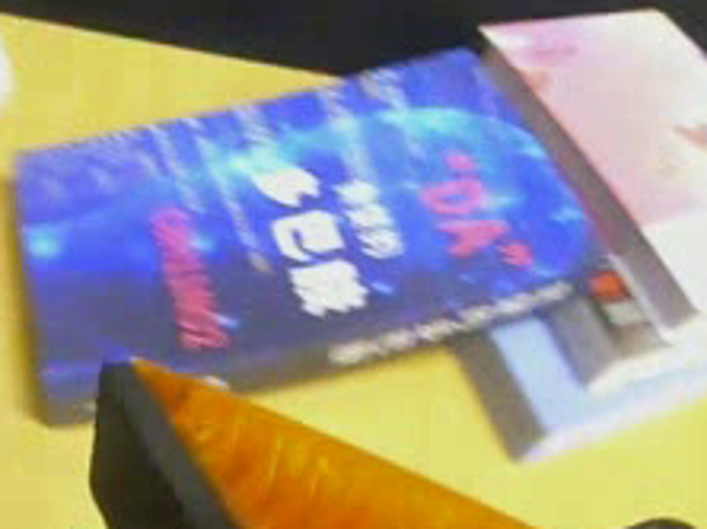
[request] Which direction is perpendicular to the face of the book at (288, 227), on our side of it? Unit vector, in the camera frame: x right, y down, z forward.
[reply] x=0.05, y=-0.58, z=-0.81
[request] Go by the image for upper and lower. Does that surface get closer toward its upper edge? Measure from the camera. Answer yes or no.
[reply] no
